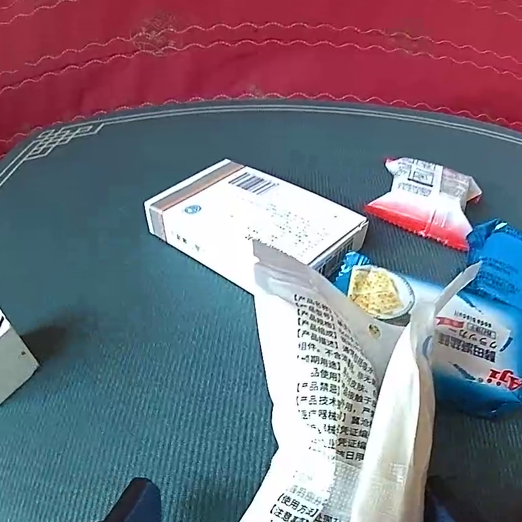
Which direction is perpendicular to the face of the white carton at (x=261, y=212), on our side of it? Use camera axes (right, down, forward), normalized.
[-0.03, -0.75, -0.66]
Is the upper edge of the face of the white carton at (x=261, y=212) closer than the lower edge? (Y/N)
N
